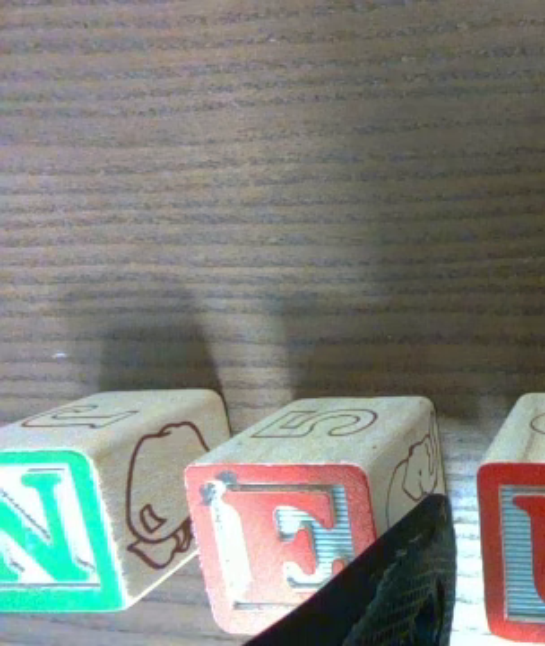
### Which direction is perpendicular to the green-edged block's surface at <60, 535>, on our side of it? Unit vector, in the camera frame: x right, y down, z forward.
(-0.54, 0.20, -0.82)

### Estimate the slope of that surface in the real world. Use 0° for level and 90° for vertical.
1°

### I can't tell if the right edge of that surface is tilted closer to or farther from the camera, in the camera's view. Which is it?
closer to the camera

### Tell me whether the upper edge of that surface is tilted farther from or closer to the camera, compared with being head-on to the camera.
closer to the camera

